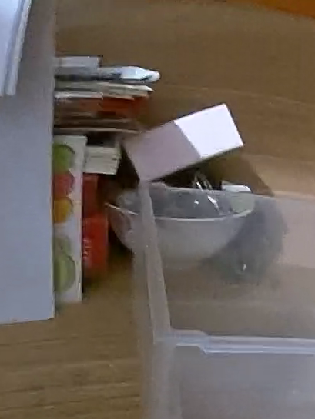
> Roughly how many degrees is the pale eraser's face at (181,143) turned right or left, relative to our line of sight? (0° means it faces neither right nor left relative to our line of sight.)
7 deg right
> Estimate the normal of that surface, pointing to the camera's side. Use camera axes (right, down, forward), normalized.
(0.09, 0.06, -0.99)
